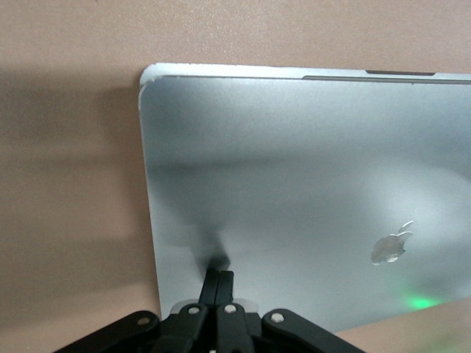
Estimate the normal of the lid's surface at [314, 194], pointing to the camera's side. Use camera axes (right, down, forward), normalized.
[0.27, 0.37, -0.89]

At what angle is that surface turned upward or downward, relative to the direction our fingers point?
19 degrees down

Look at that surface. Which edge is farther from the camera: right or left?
right

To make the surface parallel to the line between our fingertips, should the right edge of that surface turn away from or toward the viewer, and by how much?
turn it 16 degrees toward the viewer

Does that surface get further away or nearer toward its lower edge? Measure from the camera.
further away

